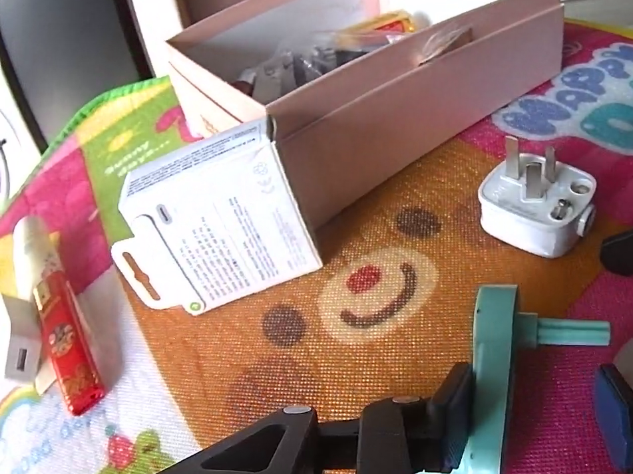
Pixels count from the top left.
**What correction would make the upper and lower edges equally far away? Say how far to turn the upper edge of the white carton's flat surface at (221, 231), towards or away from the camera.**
turn it away from the camera by 37°

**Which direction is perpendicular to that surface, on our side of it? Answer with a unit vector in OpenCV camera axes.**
[0.21, 0.61, -0.77]

